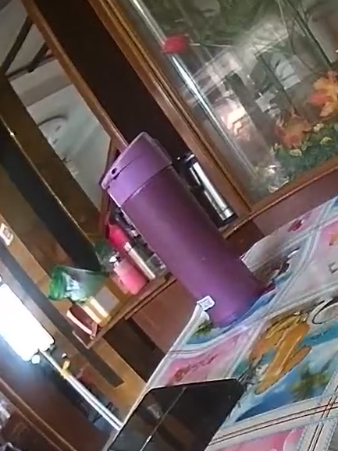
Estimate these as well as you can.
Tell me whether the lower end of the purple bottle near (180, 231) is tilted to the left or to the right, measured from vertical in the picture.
Right
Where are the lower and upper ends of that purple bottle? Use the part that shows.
(246, 312) and (118, 151)
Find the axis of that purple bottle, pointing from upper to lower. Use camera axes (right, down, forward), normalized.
(0.65, 0.76, -0.01)
